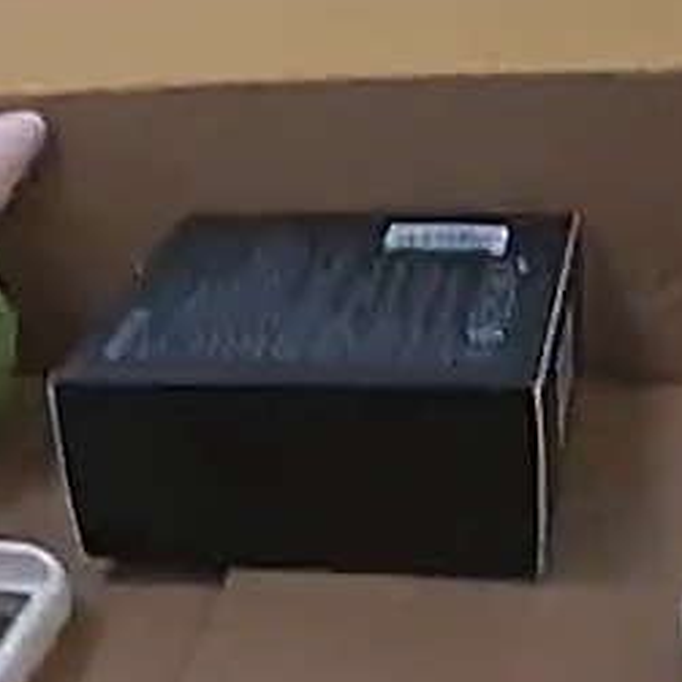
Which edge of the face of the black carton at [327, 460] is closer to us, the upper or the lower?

The upper edge

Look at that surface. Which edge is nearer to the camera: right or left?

The right edge

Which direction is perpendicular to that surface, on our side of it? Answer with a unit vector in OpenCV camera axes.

(-0.18, 0.39, -0.90)

